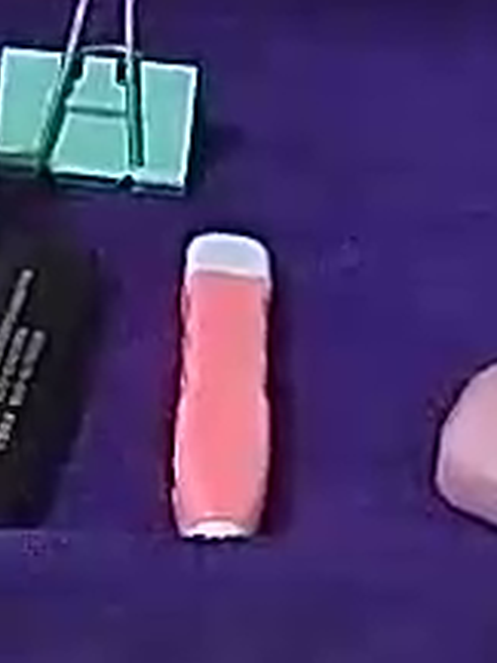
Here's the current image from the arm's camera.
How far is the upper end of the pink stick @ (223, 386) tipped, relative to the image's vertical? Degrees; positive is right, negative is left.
1

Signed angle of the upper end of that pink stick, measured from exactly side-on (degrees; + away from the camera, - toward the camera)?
47

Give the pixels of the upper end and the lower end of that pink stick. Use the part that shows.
(227, 234) and (220, 539)

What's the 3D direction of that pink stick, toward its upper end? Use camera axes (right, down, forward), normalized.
x=0.01, y=-0.67, z=0.74

